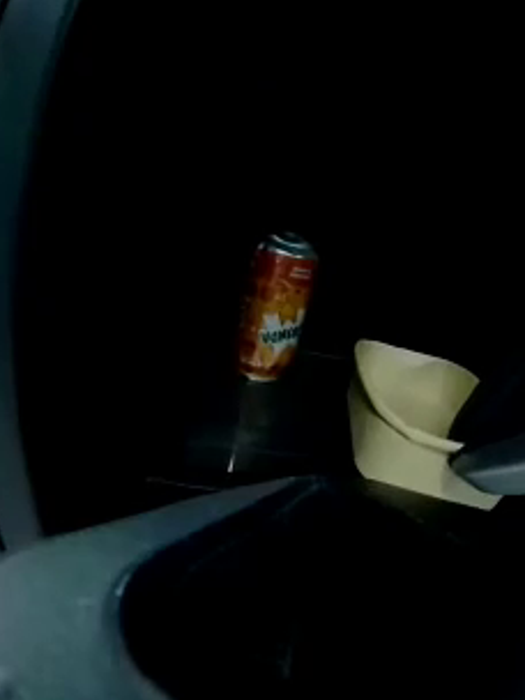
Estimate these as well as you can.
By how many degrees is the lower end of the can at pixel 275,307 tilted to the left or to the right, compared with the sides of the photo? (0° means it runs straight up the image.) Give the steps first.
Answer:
Ends: lower 261,381; upper 290,233
Result: Left by 11 degrees
